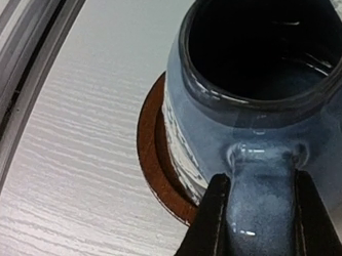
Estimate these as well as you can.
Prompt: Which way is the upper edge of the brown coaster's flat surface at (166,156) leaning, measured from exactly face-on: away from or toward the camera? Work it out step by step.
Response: Normal (right, down, forward): (-0.07, -0.44, -0.90)
Result: Away

